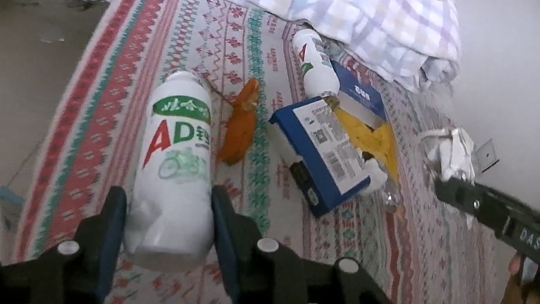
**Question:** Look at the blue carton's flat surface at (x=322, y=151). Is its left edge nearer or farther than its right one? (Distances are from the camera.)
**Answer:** Nearer

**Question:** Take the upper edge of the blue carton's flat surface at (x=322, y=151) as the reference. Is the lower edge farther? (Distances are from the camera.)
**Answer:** No

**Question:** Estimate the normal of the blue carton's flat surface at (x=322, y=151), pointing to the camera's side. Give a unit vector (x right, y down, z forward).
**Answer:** x=0.37, y=-0.42, z=-0.83

